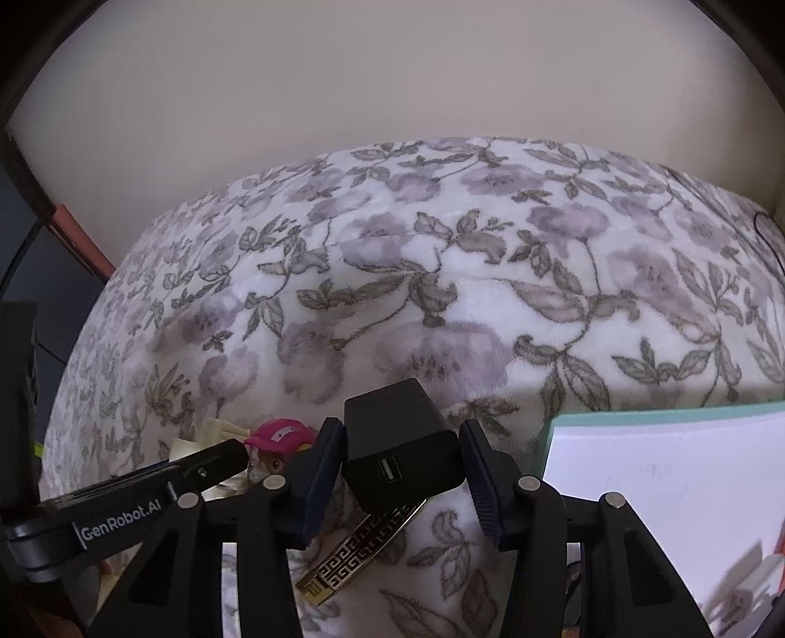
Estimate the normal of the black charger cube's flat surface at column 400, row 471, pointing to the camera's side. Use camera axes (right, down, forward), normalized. [0.11, 0.14, -0.98]
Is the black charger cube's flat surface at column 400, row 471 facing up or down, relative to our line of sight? down
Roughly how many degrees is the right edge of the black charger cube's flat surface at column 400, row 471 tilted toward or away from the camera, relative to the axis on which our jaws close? away from the camera by 7°
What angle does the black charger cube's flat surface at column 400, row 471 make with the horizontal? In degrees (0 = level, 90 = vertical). 47°
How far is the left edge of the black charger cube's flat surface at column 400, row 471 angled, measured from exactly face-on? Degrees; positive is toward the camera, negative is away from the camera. 10
